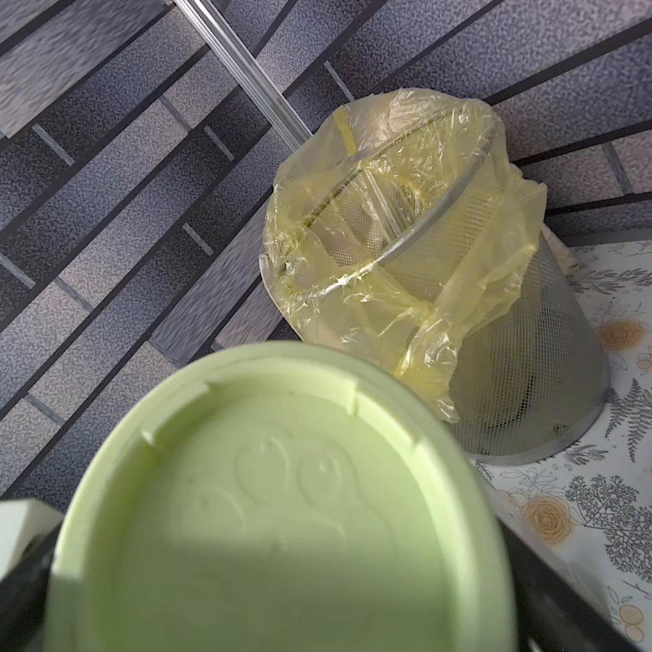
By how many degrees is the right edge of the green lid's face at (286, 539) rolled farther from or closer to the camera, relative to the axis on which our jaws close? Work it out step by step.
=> Normal (right, down, forward): (0.03, -0.37, -0.93)
Line between the fingertips: (0.99, 0.00, 0.12)
Result: 5 deg closer to the camera
